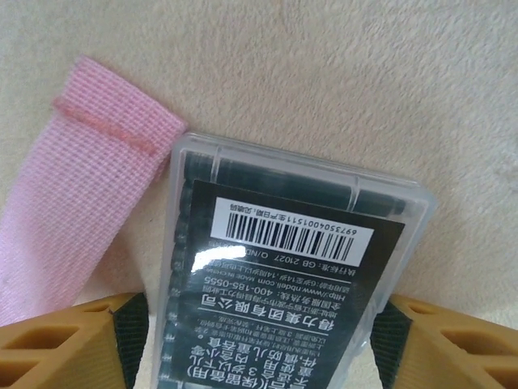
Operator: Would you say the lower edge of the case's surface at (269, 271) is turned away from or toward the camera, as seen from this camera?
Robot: Away
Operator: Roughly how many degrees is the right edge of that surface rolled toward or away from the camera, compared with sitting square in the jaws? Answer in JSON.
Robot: {"direction": "toward", "degrees": 1}
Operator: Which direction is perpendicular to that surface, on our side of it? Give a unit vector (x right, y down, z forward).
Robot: [-0.03, 0.41, -0.91]
